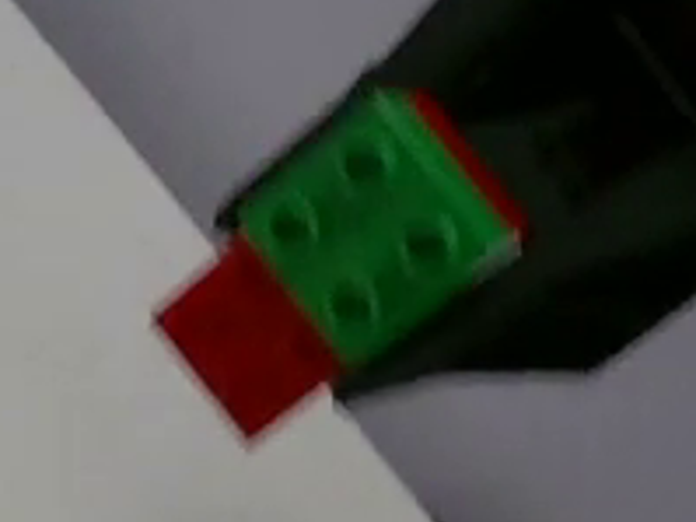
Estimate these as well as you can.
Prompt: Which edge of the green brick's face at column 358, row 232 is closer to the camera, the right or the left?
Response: Right

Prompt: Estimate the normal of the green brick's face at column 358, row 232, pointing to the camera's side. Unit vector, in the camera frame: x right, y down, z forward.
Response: (-0.23, -0.03, -0.97)

